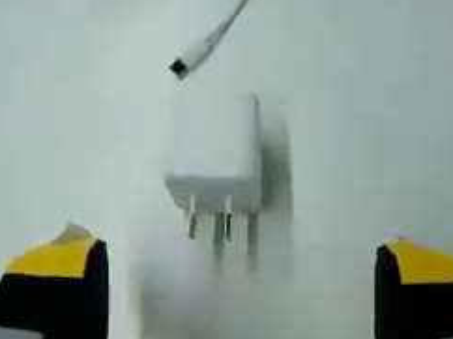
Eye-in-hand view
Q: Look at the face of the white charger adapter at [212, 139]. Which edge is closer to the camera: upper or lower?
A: Lower.
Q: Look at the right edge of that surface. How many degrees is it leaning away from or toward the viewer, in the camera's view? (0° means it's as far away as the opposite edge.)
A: 8 deg toward.
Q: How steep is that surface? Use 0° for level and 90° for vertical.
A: 1 deg.
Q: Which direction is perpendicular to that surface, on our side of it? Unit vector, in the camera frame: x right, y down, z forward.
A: (-0.09, -0.47, -0.88)
